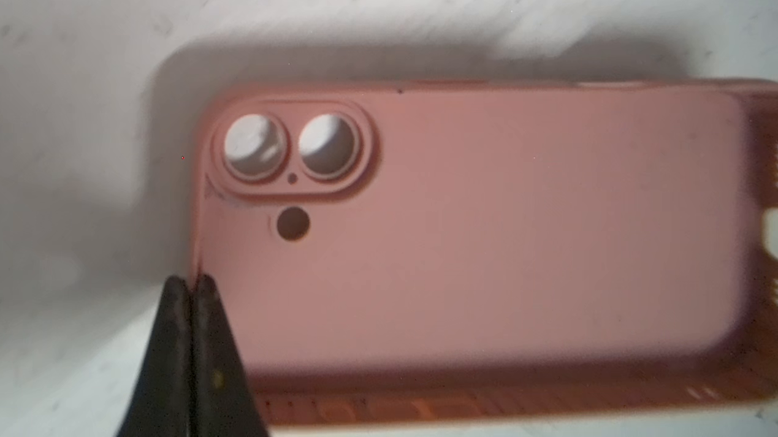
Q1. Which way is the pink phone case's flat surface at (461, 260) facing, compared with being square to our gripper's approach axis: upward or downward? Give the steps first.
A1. Normal (right, down, forward): x=0.47, y=0.38, z=-0.80
Fingers: x=-0.35, y=-0.70, z=0.62
Result: Up

